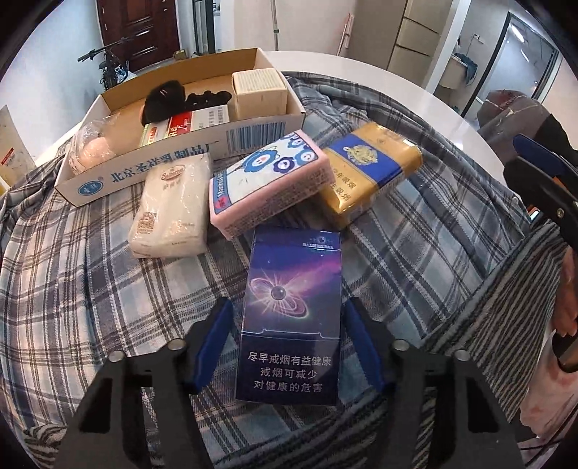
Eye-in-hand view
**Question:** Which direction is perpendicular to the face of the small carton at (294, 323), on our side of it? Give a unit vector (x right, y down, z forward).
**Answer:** [0.07, -0.49, -0.87]

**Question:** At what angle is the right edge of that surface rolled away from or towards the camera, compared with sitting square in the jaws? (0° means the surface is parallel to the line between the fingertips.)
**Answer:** away from the camera by 3 degrees

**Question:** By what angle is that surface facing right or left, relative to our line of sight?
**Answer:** right by 5 degrees

